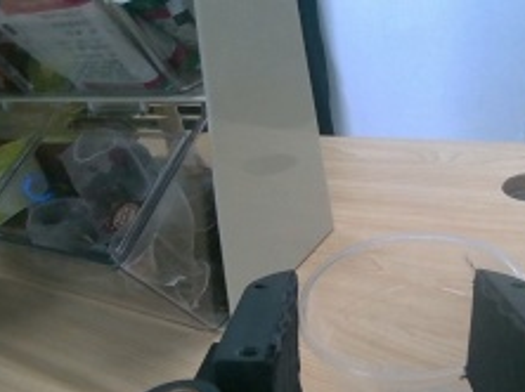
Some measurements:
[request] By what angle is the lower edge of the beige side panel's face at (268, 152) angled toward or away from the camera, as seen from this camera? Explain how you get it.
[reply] Normal (right, down, forward): [0.80, 0.08, -0.60]
Result: Away from the camera by 4 degrees
